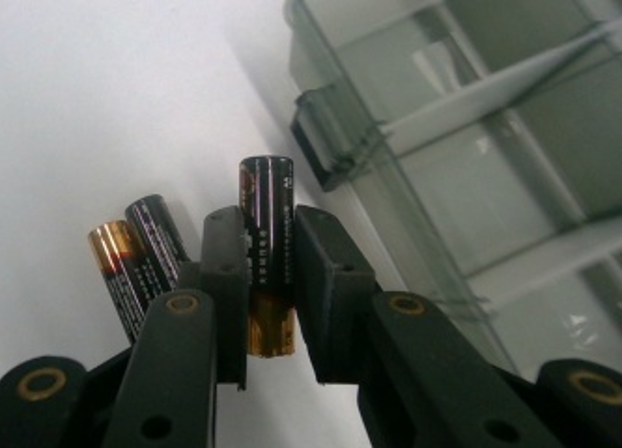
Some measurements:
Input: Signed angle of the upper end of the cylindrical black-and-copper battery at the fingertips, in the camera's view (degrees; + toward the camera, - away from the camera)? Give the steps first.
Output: Ends: upper (265, 157); lower (272, 355)
Axis, lower to upper (right, down, forward): [-0.06, -0.98, 0.18]
Result: -6
